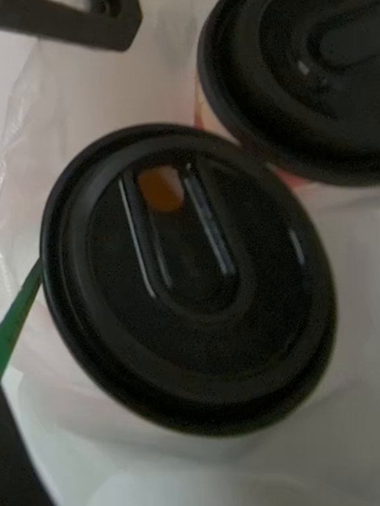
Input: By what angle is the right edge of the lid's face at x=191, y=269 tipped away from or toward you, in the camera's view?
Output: Away by 26°
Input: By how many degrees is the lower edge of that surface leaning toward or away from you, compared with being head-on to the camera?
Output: Toward by 7°
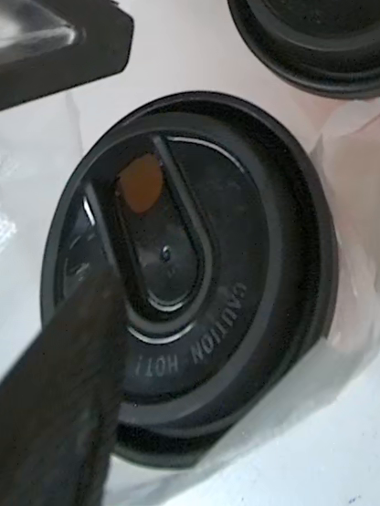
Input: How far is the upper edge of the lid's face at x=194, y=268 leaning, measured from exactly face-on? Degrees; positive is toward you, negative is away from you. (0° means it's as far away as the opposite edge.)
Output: -6
